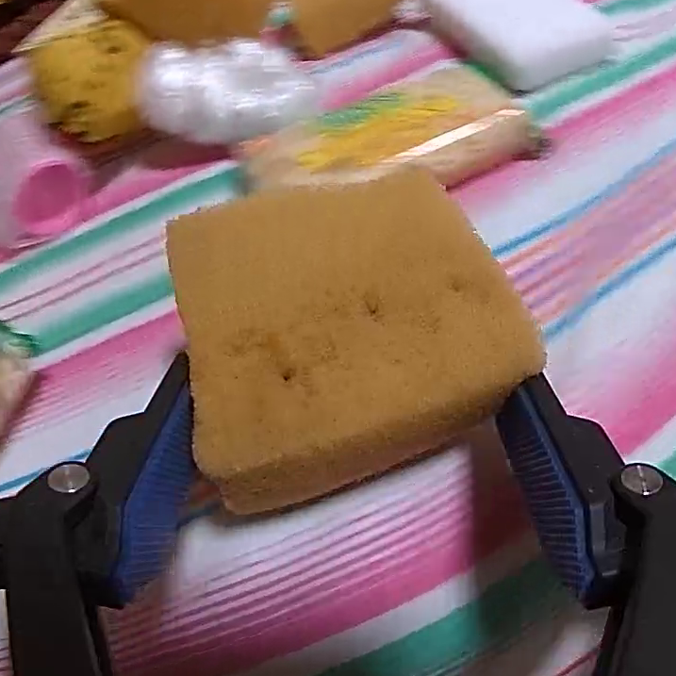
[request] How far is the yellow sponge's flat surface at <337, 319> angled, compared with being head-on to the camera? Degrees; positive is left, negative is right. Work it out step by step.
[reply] Normal (right, down, forward): x=-0.02, y=-0.48, z=-0.88
Result: 1
